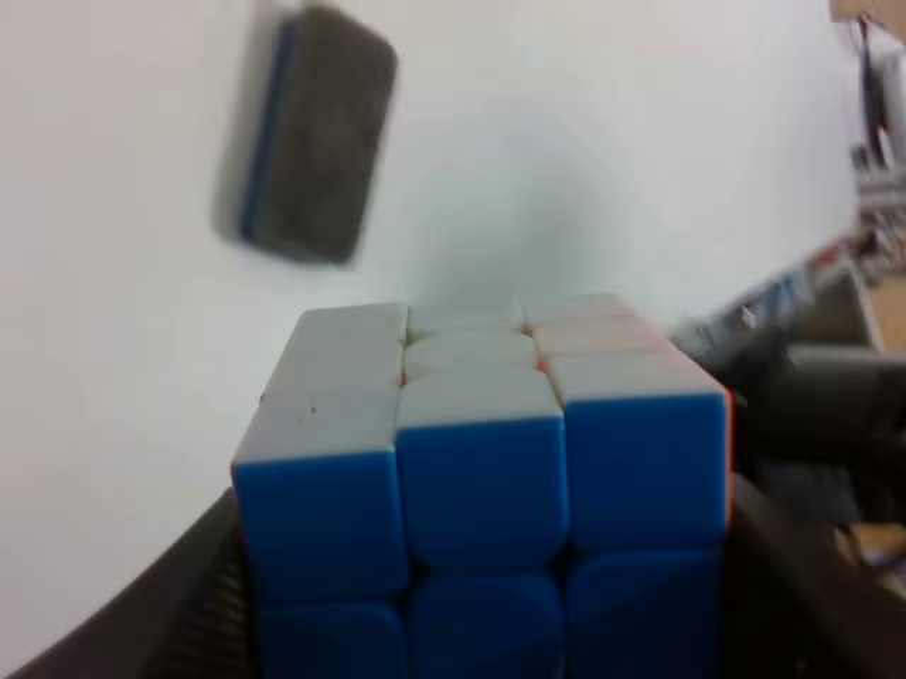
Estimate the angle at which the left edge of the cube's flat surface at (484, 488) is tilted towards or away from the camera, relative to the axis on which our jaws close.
towards by 2°
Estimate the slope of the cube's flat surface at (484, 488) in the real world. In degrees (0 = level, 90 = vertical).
40°
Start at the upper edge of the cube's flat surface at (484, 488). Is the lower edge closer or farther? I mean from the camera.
farther
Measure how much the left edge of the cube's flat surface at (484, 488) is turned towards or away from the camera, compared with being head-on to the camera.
towards by 5°
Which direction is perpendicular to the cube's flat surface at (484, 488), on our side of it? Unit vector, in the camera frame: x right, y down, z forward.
[0.04, 0.26, -0.96]
